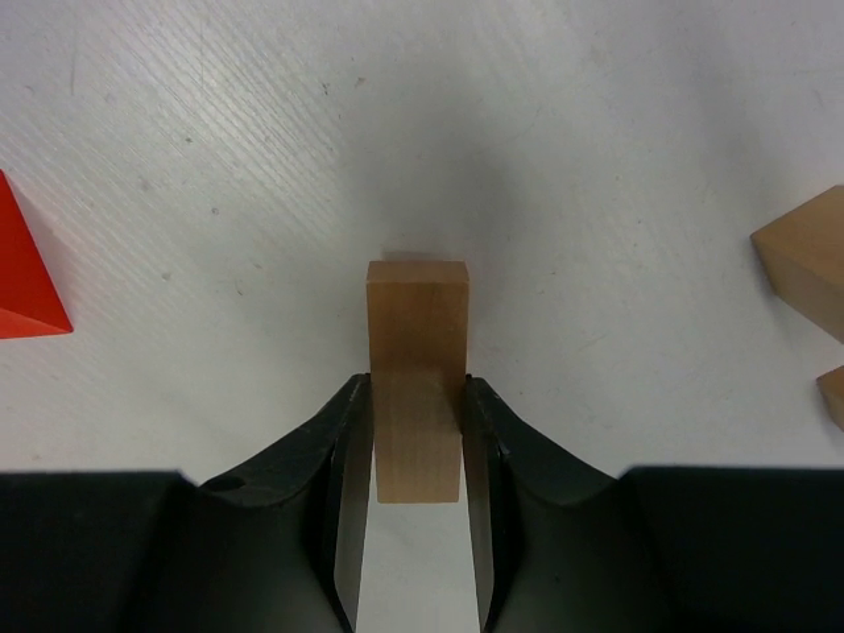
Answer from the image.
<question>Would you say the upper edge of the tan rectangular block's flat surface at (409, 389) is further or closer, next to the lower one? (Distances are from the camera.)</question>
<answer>closer</answer>
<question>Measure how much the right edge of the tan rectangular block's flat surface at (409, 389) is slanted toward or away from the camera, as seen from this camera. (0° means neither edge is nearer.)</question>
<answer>away from the camera by 1 deg</answer>
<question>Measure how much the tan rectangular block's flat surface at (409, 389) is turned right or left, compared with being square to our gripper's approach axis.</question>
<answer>right by 2 deg</answer>
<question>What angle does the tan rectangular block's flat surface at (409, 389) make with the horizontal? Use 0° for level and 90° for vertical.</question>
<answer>2 deg</answer>
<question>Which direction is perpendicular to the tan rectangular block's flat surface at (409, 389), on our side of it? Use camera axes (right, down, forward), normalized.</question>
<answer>x=0.03, y=0.46, z=-0.89</answer>
